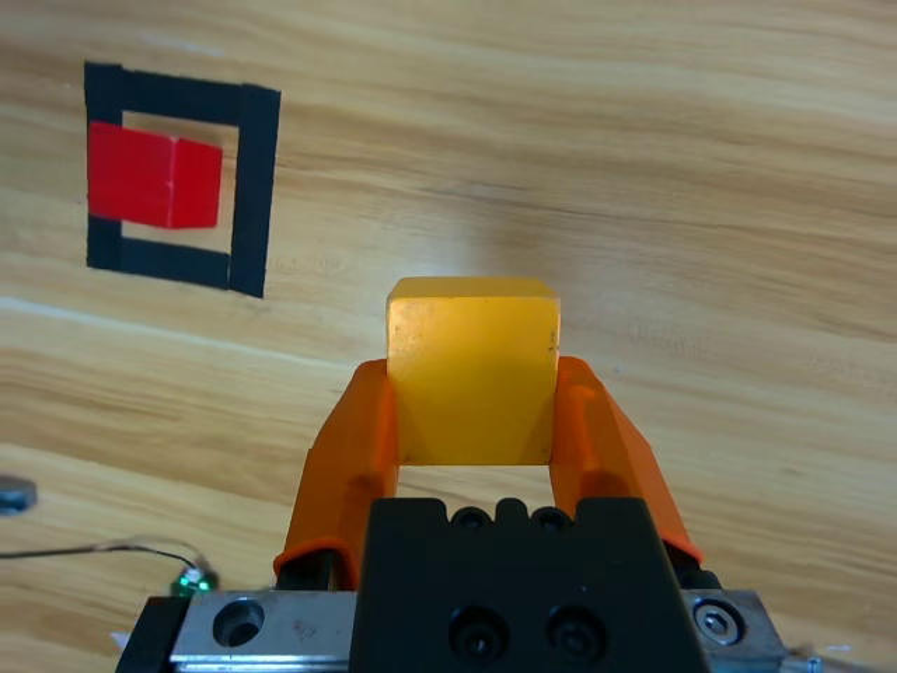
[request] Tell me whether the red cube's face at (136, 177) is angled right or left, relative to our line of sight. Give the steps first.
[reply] Normal (right, down, forward): (-0.12, 0.34, -0.93)
Result: Left.
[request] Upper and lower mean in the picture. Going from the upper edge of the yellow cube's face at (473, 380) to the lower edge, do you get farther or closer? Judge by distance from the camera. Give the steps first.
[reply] Normal (right, down, forward): (-0.06, 0.24, -0.97)
Result: Farther.
